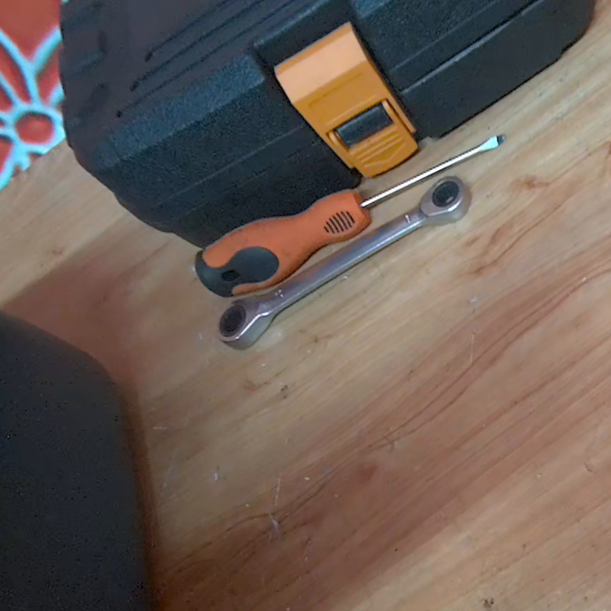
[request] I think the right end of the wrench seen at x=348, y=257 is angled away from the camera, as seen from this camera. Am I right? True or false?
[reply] False
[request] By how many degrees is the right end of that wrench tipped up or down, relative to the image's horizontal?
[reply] 30° up
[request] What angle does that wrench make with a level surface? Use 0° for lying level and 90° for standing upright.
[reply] 0°
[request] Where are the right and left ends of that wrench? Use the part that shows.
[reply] x=467, y=188 and x=216, y=333
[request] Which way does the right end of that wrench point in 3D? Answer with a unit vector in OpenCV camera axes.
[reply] (0.77, -0.48, -0.42)
